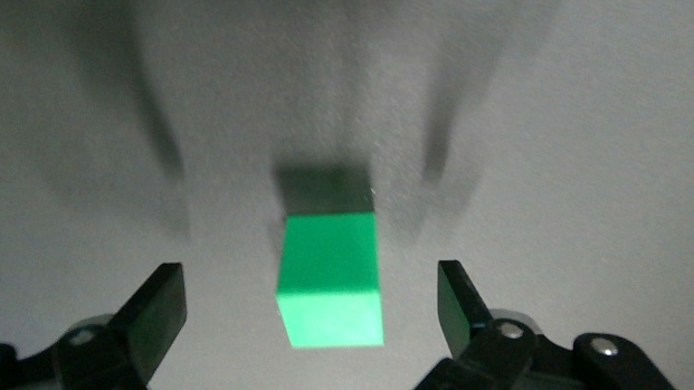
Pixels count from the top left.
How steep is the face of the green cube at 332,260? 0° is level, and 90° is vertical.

89°

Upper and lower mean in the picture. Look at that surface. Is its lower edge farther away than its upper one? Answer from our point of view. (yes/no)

No

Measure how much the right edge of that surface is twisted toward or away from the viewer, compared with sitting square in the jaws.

Toward by 3°

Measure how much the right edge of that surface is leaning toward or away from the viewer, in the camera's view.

Toward by 5°

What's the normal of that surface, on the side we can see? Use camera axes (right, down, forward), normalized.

x=-0.05, y=-0.72, z=-0.70

